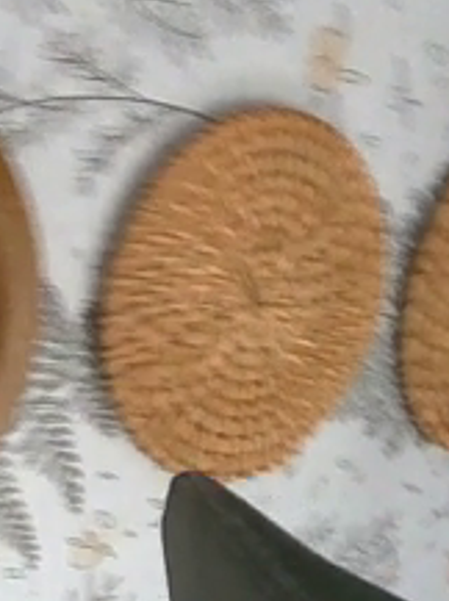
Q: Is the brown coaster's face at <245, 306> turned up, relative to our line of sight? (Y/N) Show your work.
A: Normal (right, down, forward): (0.67, 0.20, -0.71)
Result: N
